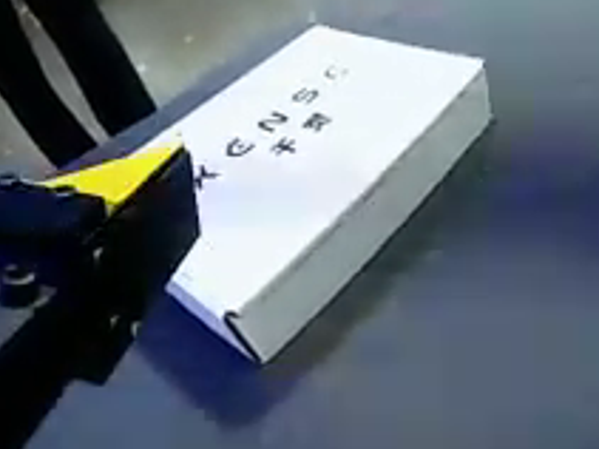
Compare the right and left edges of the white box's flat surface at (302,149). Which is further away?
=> left
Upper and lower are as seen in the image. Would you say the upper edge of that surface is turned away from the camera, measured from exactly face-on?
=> yes
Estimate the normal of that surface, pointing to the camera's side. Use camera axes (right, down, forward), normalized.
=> (-0.30, -0.67, -0.67)
